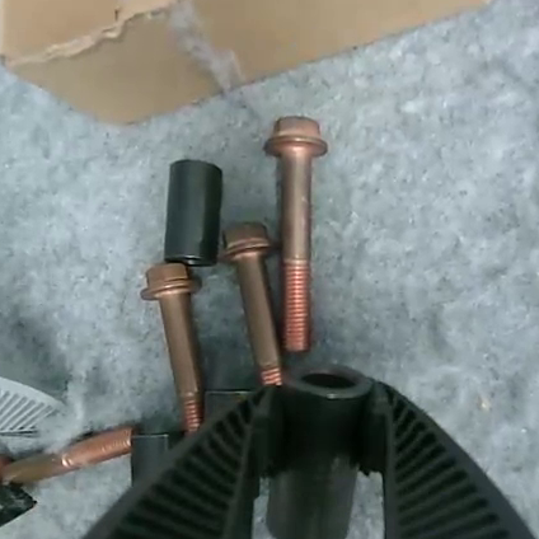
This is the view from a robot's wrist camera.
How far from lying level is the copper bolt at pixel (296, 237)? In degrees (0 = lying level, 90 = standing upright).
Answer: 6°
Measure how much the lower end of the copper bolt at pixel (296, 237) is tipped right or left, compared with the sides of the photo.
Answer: 0°
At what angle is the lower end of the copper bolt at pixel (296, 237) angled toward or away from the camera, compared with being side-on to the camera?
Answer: toward by 8°
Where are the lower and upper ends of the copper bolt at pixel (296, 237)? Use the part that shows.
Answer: (296, 351) and (296, 117)
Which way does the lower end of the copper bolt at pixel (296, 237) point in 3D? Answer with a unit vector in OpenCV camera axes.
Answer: (0.00, 1.00, -0.08)
